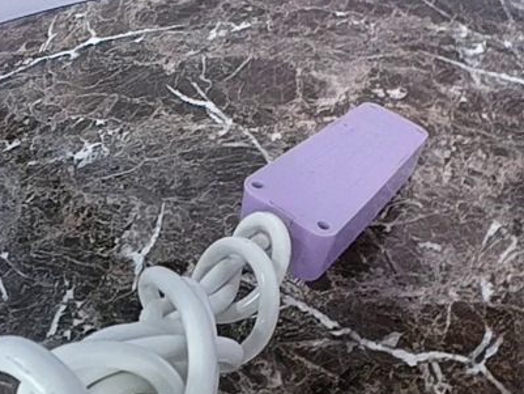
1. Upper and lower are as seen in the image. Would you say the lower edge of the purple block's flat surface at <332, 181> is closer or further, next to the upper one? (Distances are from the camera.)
closer
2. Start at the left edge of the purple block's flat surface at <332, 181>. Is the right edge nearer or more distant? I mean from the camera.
more distant
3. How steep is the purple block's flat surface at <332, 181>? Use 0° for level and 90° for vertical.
25 degrees
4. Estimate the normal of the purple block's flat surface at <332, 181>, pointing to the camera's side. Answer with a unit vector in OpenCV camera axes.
(0.15, -0.78, -0.60)
